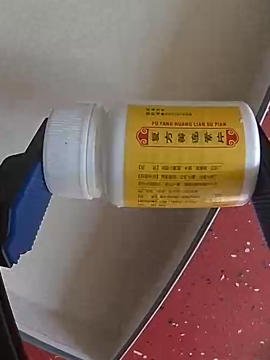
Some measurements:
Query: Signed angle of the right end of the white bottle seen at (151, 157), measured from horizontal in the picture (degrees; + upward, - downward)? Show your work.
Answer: Ends: right (260, 154); left (43, 153)
Result: 0
